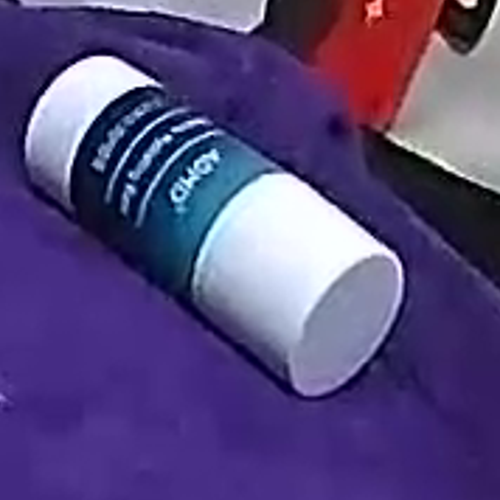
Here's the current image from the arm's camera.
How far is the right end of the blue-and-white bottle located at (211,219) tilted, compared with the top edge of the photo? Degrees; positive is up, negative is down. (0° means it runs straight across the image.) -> -38
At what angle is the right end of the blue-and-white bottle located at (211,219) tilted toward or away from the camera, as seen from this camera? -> 27° toward
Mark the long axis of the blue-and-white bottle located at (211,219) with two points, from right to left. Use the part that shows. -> (376,356) and (38,94)
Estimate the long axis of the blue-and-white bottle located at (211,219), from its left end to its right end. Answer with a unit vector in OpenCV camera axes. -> x=0.72, y=0.55, z=-0.42
